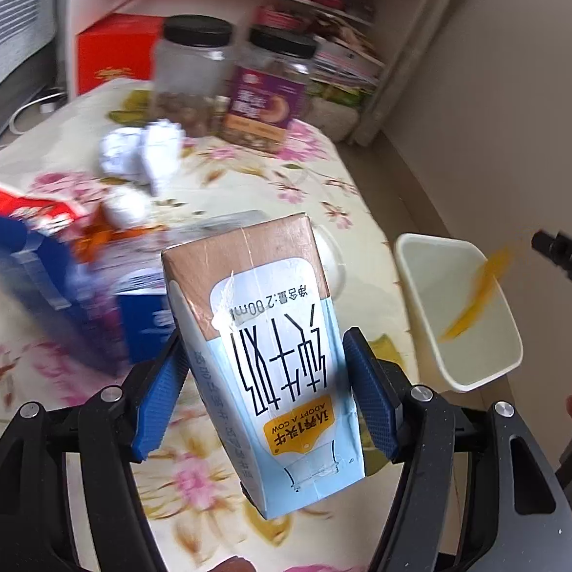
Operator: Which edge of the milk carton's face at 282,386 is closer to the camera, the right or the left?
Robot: left
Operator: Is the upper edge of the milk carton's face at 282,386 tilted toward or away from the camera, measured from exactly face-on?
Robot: toward
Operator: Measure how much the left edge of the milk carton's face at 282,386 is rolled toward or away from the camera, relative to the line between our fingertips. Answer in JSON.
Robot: {"direction": "toward", "degrees": 19}
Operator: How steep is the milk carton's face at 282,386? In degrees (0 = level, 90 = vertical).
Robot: 34°
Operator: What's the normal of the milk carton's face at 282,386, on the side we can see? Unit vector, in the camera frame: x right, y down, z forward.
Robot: (0.39, 0.09, -0.92)
